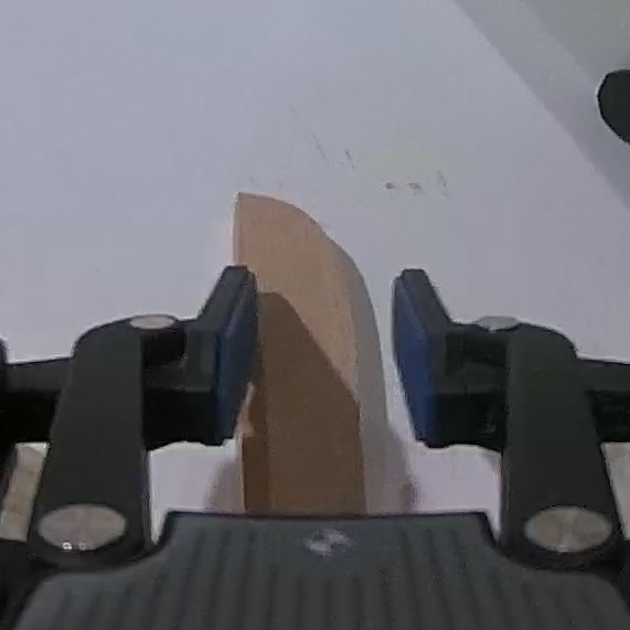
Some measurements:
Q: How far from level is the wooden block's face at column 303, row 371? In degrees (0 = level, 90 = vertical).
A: 1 degree
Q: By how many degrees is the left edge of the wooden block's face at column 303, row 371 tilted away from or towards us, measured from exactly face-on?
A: 7 degrees towards
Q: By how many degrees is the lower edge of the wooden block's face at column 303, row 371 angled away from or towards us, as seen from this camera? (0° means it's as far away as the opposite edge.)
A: 12 degrees towards
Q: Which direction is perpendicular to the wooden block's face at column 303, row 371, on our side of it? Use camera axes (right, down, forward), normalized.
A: (0.14, -0.27, -0.95)
